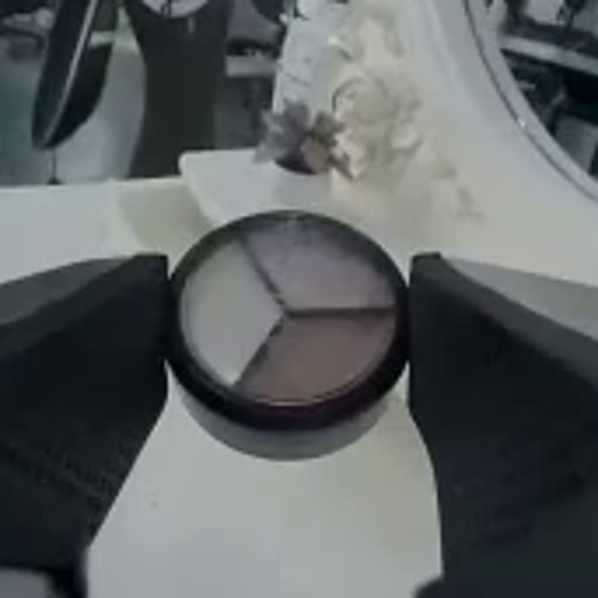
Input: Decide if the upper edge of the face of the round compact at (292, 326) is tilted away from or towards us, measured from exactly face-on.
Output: away
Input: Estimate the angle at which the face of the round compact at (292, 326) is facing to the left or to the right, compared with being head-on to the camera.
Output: right by 3°
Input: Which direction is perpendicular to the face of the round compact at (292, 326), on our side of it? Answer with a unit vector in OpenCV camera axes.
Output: x=0.05, y=-0.41, z=-0.91
